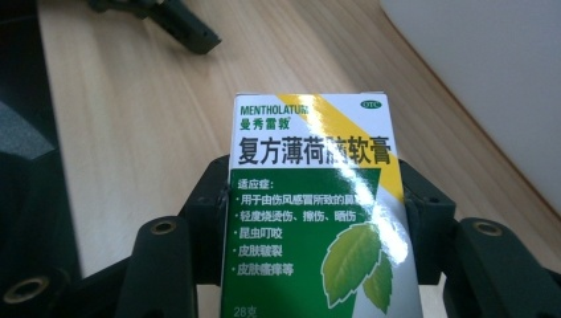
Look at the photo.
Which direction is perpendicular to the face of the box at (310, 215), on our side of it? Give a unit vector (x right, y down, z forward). x=-0.03, y=-0.41, z=-0.91
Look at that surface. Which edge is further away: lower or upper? upper
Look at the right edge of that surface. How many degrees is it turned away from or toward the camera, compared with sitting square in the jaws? 2° toward
